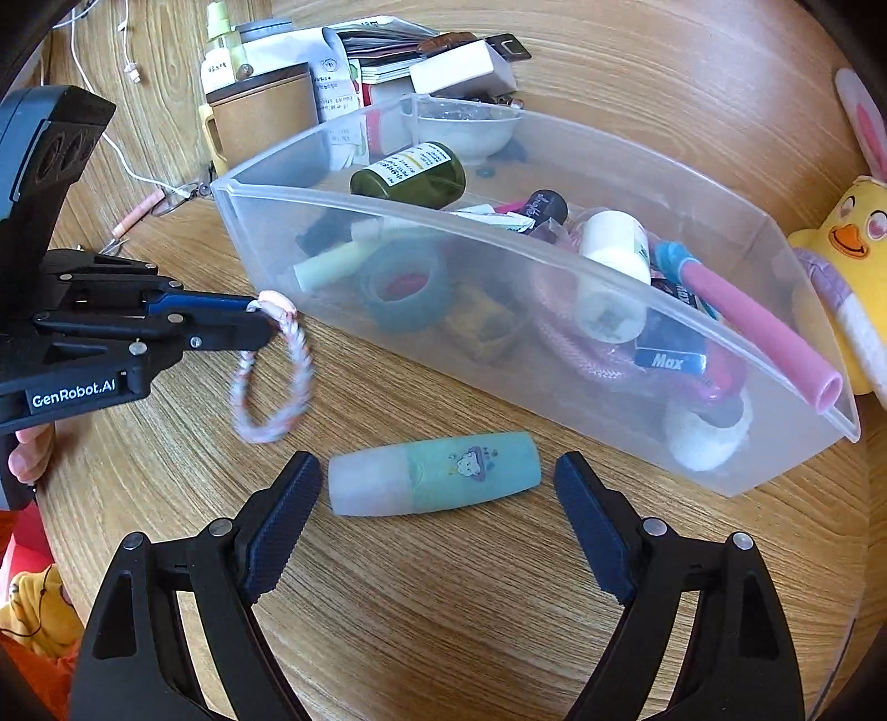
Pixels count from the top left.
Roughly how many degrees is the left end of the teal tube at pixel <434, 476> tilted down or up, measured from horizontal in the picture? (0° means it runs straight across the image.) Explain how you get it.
Ends: left <327, 488>; right <539, 457>
Result: down by 8 degrees
